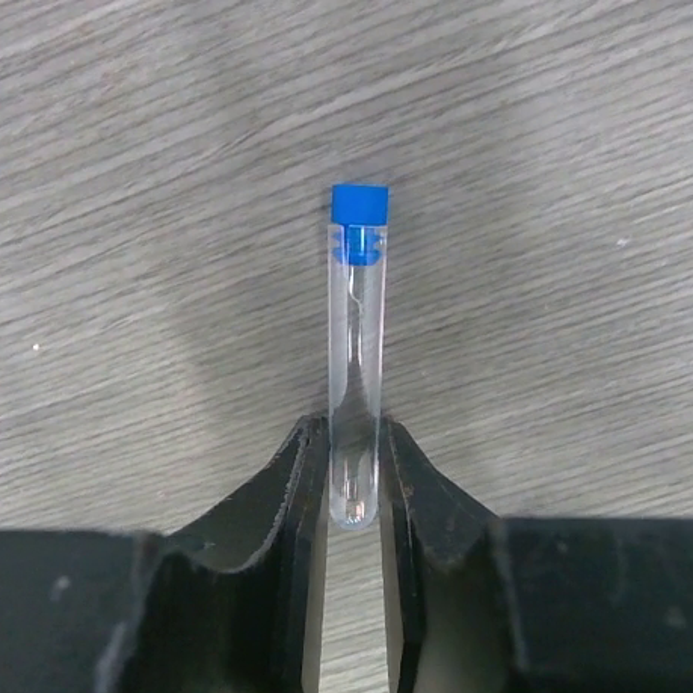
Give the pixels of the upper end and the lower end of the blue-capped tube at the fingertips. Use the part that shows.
(356, 185) and (353, 529)
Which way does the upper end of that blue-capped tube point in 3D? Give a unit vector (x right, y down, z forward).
[0.00, -0.94, -0.33]
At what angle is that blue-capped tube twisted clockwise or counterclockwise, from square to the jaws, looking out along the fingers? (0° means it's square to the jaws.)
0 degrees
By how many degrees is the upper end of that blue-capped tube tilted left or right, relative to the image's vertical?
0 degrees
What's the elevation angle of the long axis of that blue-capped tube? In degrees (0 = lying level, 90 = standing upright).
6 degrees
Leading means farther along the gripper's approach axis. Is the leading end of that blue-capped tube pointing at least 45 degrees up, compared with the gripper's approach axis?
Yes
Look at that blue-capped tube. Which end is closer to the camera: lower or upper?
The upper end
